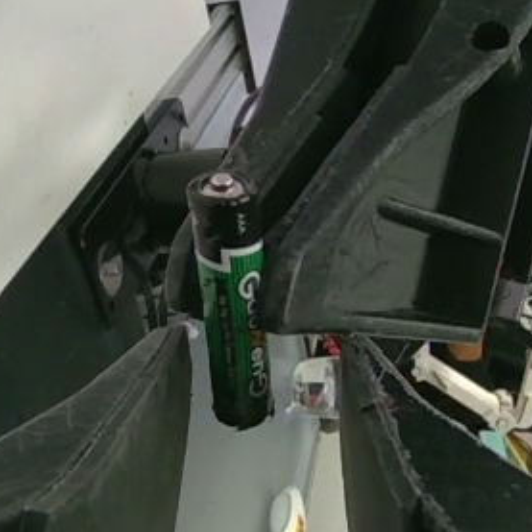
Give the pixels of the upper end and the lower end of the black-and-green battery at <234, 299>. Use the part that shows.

<223, 171> and <245, 429>

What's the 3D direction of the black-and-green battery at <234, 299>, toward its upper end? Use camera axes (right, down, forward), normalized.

(-0.06, -0.89, -0.45)

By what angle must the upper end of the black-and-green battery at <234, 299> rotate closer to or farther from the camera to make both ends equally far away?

turn it 29 deg farther from the camera

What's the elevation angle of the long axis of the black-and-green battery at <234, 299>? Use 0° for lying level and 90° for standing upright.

6 deg

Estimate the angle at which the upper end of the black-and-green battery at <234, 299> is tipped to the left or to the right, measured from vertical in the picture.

5 deg left

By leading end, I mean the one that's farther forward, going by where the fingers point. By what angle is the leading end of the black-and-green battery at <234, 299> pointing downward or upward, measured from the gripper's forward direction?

65 deg up

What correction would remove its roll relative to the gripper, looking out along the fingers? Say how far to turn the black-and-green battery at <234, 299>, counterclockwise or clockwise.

turn it 3 deg CW

